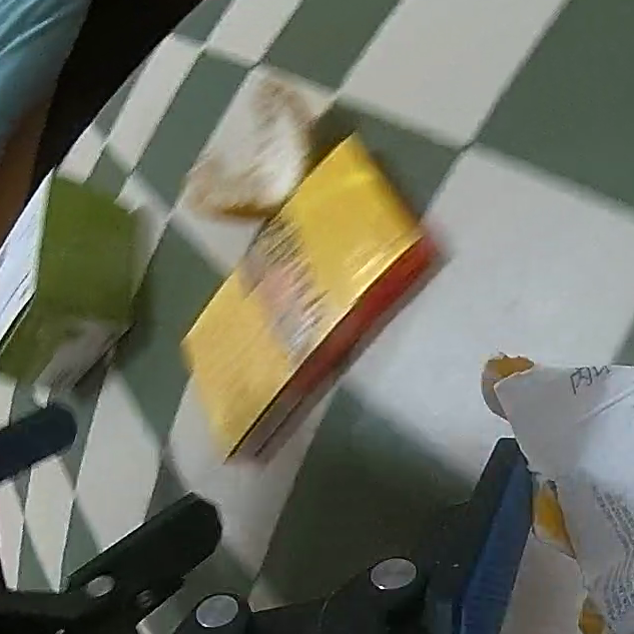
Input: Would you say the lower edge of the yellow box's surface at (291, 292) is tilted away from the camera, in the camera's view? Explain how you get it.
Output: Normal (right, down, forward): (-0.68, -0.21, -0.70)
Result: no
